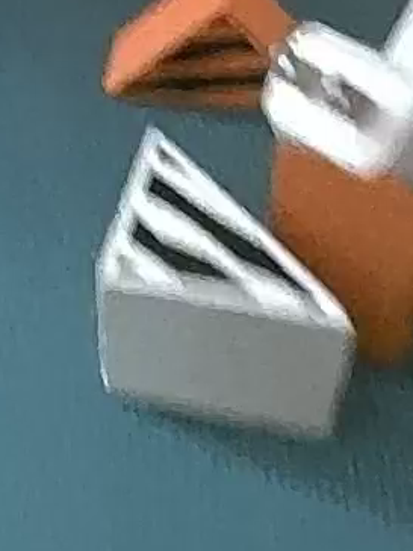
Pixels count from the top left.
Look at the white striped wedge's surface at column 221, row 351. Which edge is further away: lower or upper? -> Lower.
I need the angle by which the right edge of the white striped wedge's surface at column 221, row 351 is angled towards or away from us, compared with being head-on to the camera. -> Towards by 12 deg.
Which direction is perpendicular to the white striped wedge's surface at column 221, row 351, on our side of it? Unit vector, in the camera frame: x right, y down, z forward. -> [-0.15, 0.67, -0.72]
